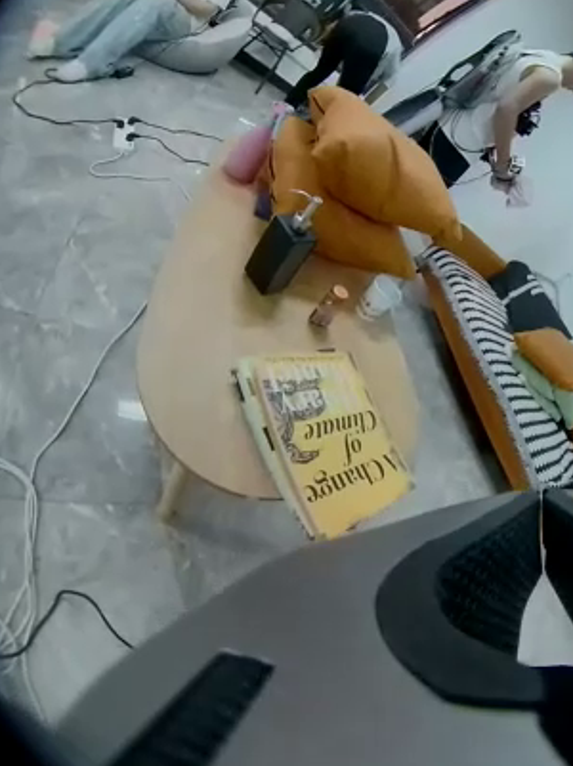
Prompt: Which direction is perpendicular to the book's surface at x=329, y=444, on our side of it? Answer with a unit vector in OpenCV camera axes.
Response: [0.35, -0.48, -0.80]

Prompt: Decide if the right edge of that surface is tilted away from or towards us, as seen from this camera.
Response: Away from us.

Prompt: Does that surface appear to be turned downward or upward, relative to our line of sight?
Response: Upward.

